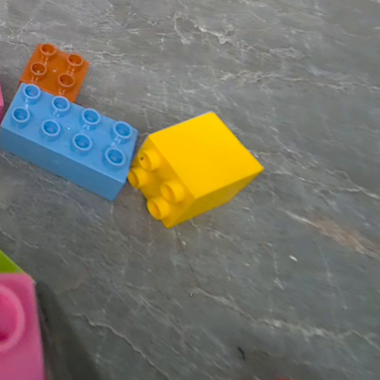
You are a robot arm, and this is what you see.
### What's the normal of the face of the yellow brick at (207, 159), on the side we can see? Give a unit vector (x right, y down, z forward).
x=0.41, y=-0.47, z=-0.78

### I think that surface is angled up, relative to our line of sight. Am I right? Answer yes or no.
Yes

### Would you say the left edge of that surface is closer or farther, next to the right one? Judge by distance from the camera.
Closer

